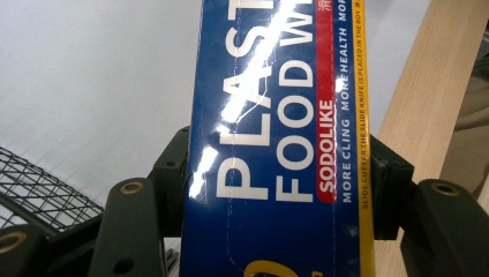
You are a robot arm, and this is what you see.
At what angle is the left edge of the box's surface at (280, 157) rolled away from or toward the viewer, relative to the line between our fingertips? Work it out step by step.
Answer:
Normal (right, down, forward): x=-0.07, y=-0.20, z=-0.98
Line between the fingertips: x=1.00, y=0.00, z=0.00
Result: away by 4 degrees
